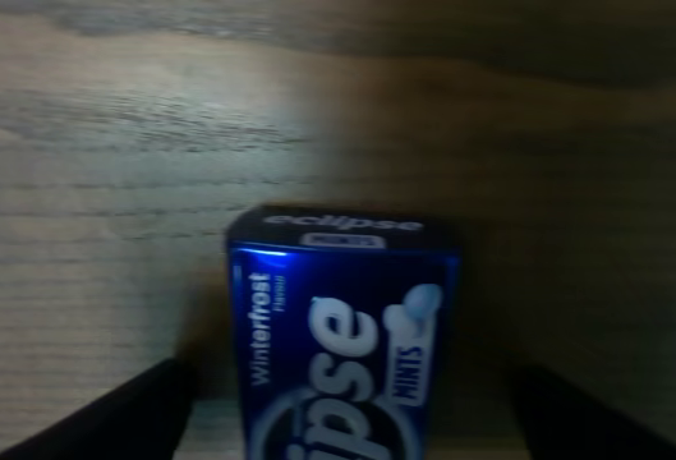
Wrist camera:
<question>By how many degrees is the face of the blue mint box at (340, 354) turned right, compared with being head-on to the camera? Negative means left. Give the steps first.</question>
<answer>Normal (right, down, forward): x=-0.05, y=0.28, z=-0.96
Result: -3</answer>
